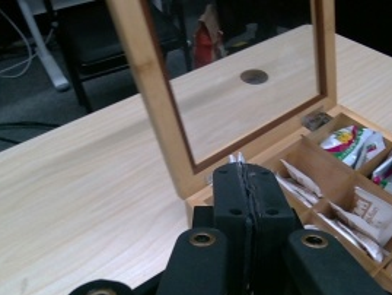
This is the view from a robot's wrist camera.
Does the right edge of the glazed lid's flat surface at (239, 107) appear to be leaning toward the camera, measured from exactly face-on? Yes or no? no
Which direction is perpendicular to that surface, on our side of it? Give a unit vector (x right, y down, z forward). [0.53, 0.14, -0.83]
